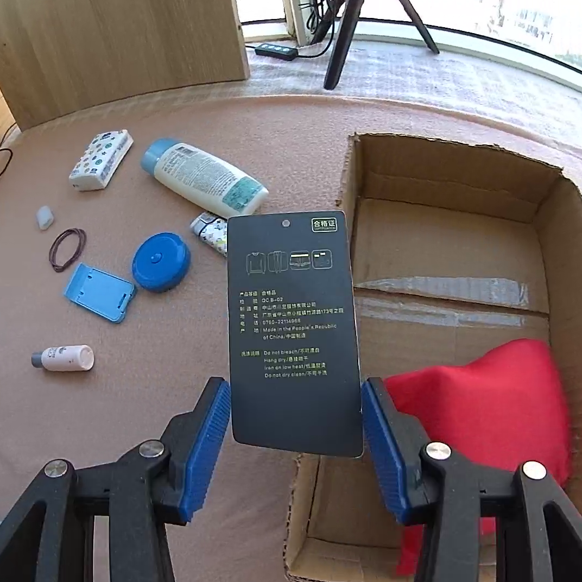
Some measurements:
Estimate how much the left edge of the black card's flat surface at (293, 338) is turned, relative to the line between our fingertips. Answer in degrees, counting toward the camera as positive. -6
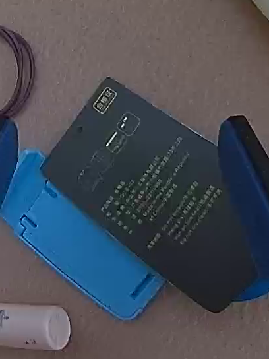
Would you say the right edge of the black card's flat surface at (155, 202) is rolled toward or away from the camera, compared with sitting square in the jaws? toward
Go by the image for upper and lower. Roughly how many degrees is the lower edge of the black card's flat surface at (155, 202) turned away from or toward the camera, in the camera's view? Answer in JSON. {"direction": "toward", "degrees": 1}
